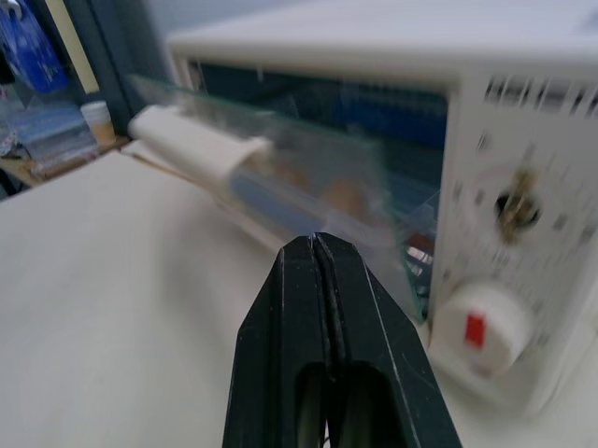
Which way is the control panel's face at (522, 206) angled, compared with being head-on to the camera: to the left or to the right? To the left.
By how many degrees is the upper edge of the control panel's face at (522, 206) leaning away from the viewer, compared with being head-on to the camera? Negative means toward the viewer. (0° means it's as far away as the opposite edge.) -26
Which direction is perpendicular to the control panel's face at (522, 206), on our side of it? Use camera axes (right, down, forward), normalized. x=-0.79, y=0.42, z=-0.45
